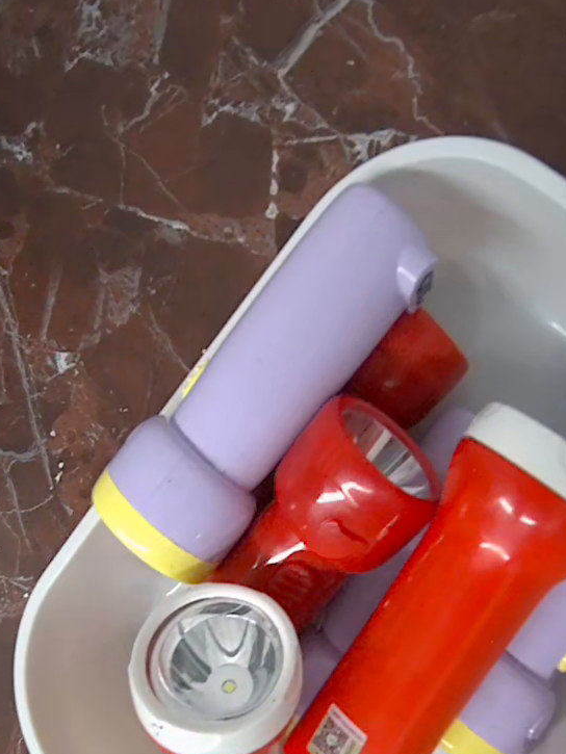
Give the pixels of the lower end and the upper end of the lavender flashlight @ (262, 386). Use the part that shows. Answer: (132, 551) and (401, 209)
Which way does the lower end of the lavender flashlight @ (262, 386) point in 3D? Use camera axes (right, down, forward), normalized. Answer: (-0.65, 0.76, -0.05)
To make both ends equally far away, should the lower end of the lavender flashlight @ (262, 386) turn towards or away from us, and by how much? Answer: turn it away from us by 1°
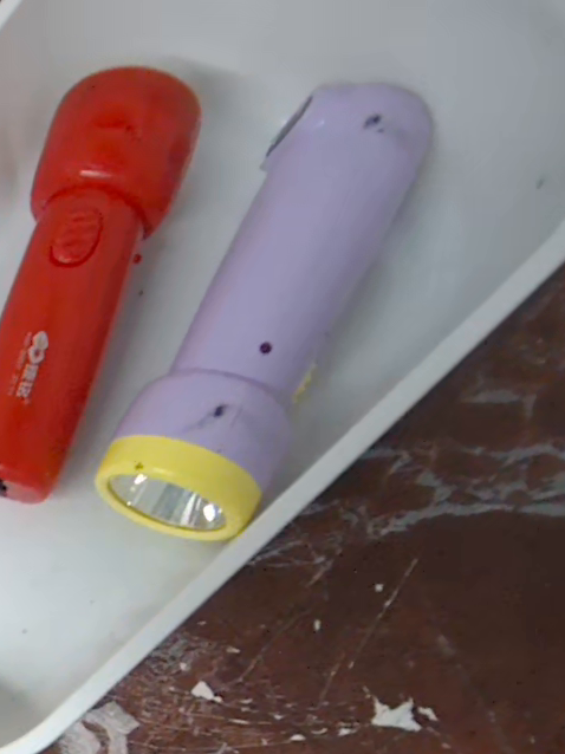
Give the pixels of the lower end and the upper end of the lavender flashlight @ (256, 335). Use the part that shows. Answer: (155, 528) and (388, 85)
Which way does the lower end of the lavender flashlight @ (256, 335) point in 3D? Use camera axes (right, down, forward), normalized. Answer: (-0.32, 0.79, -0.52)
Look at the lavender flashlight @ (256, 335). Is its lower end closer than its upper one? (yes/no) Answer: yes
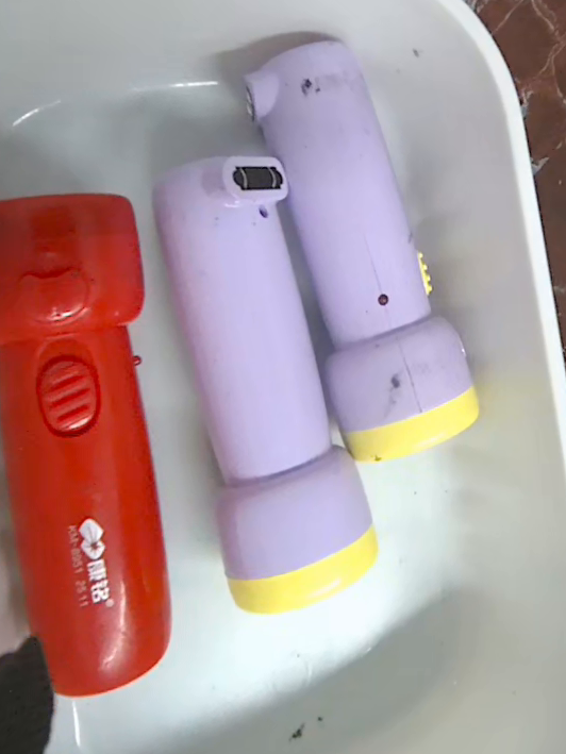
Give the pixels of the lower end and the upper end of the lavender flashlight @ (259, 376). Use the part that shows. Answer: (319, 600) and (201, 161)
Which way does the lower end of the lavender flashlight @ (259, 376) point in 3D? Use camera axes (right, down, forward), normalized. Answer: (0.28, 0.96, 0.05)
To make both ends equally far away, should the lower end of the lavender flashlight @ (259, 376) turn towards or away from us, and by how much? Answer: turn it towards us by 3°
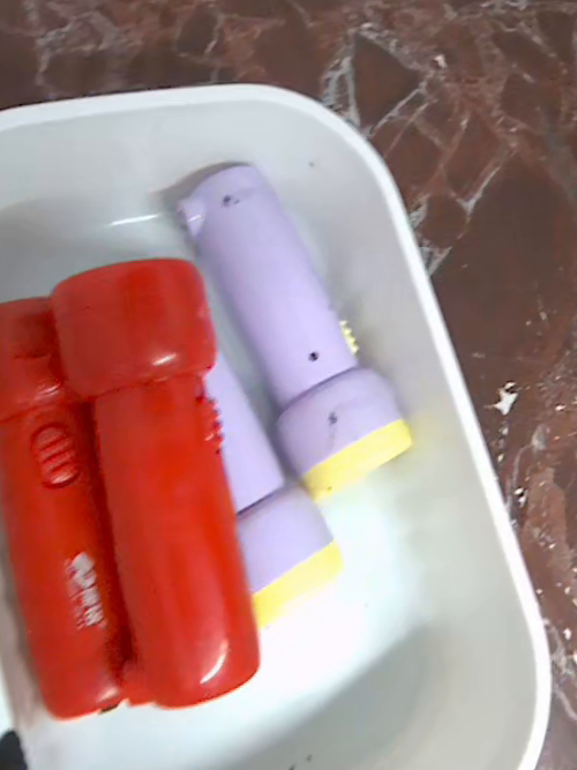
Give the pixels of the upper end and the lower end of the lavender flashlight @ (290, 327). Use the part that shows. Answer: (212, 174) and (365, 475)
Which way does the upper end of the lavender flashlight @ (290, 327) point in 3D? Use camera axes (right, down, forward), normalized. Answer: (-0.46, -0.86, 0.21)
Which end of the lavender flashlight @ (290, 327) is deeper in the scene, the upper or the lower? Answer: upper
